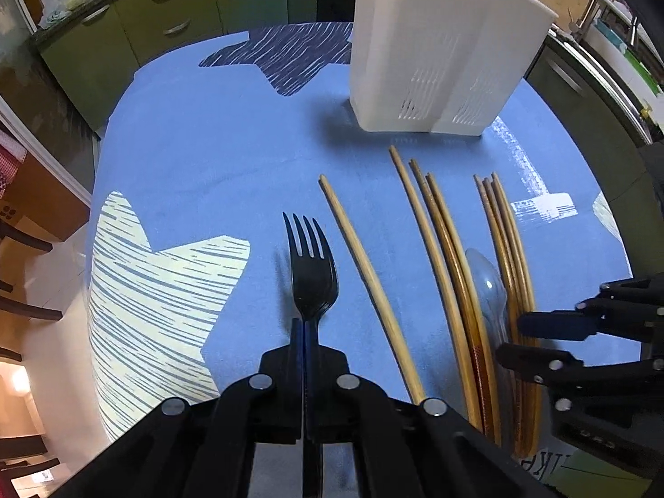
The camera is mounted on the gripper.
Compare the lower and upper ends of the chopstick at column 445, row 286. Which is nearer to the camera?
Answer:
the lower end
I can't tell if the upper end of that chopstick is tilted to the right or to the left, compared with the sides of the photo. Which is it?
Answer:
to the left
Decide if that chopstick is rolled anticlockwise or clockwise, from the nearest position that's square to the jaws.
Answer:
anticlockwise
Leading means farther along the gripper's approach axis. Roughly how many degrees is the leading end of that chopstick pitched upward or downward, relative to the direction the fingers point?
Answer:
55° upward
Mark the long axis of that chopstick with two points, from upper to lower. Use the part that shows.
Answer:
column 389, row 146 and column 475, row 432
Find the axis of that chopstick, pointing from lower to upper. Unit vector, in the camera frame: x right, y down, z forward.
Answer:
x=-0.23, y=-0.91, z=0.35
